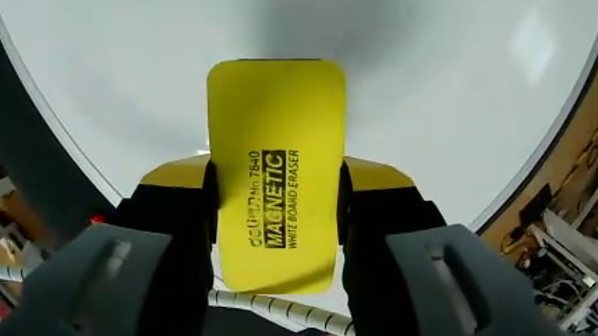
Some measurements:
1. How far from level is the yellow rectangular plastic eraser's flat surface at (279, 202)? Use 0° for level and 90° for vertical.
7 degrees
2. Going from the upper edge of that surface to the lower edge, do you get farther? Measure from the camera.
yes
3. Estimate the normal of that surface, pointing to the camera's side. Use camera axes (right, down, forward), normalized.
(0.05, 0.34, -0.94)
